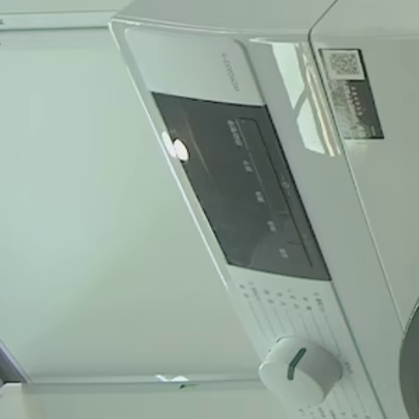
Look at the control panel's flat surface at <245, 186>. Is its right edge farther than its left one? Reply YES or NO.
NO
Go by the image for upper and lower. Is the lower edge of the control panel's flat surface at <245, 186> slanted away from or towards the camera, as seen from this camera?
away from the camera
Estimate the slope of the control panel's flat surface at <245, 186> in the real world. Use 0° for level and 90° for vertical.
79 degrees
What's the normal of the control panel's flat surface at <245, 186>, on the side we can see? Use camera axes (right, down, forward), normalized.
(-0.59, 0.63, -0.50)
